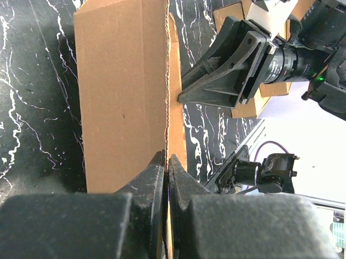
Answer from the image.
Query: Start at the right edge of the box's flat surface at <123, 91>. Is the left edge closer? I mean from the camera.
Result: No
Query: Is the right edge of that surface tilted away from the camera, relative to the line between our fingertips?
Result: No
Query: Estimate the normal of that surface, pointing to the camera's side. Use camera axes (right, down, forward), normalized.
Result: x=-0.43, y=0.11, z=-0.90
